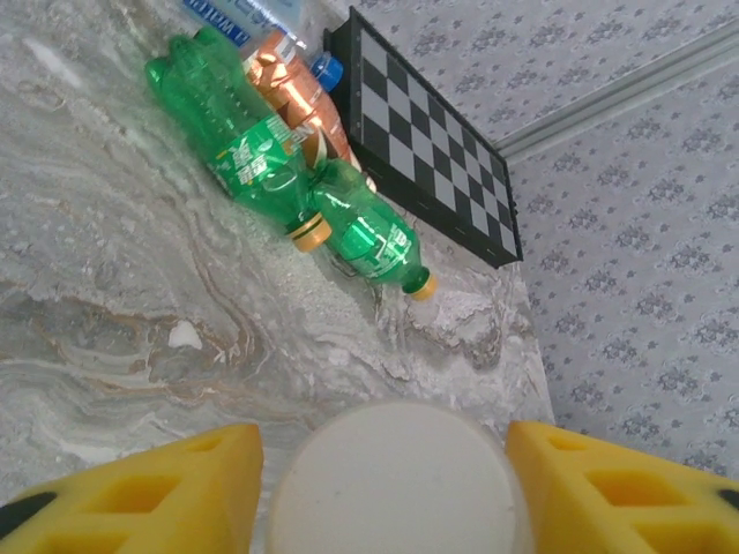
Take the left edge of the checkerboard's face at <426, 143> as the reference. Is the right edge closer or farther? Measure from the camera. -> farther
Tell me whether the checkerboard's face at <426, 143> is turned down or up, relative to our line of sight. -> up
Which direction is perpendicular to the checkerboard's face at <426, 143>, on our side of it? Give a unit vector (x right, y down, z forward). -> x=0.74, y=-0.28, z=-0.61
